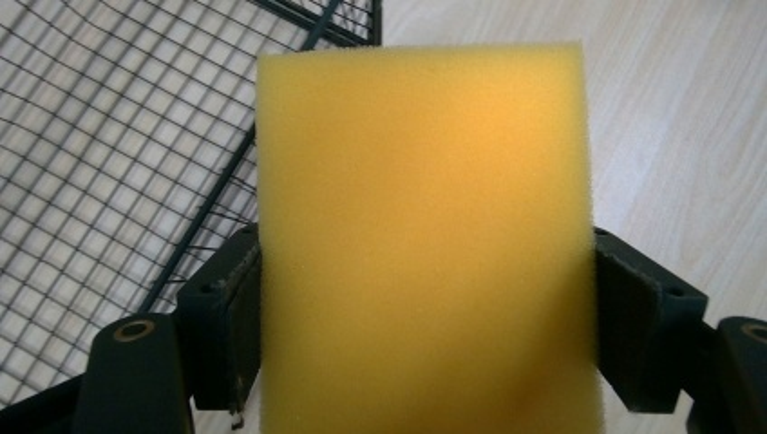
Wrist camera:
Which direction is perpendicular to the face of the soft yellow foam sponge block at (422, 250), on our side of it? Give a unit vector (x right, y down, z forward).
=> [-0.03, 0.00, -1.00]
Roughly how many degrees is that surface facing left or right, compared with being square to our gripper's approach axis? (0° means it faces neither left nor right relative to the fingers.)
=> left by 2°
